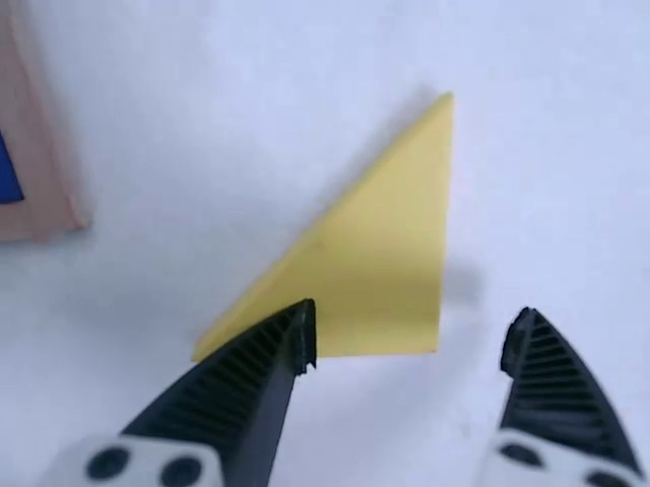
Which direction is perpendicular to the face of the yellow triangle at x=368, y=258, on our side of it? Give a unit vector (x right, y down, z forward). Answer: (0.02, 0.34, -0.94)
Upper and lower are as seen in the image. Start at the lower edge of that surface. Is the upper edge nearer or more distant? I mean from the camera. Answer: nearer
